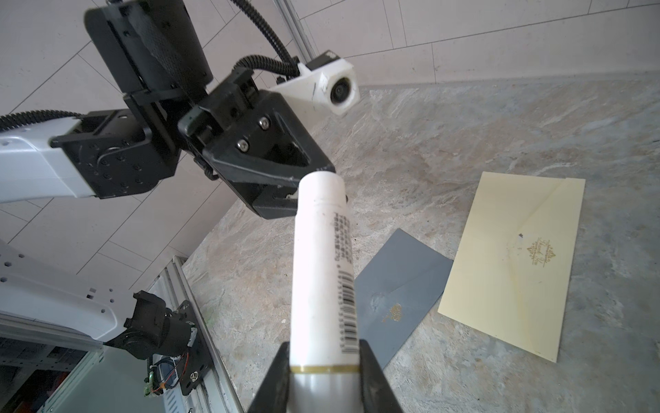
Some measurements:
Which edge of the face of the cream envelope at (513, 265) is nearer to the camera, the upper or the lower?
the lower edge
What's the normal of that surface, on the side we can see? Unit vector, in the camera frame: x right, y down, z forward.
x=-0.43, y=-0.58, z=-0.69
